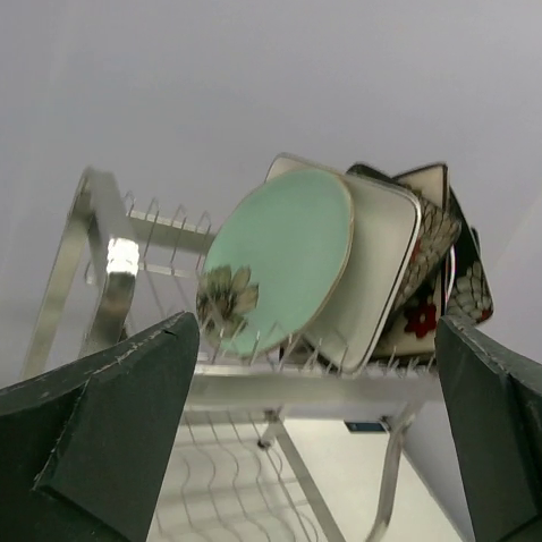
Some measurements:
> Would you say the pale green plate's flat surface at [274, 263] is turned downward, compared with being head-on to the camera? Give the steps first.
Normal (right, down, forward): [-0.68, -0.39, -0.63]
Result: No
